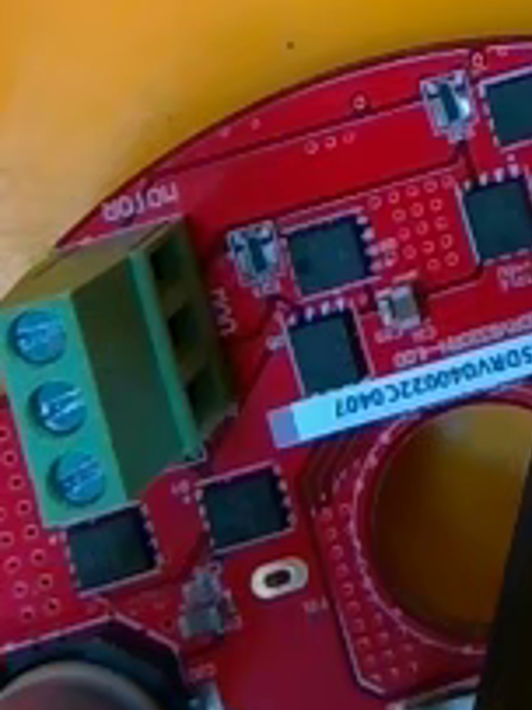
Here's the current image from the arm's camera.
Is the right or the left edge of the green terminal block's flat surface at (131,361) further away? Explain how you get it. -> Normal (right, down, forward): [0.75, 0.00, -0.66]
Result: The right edge
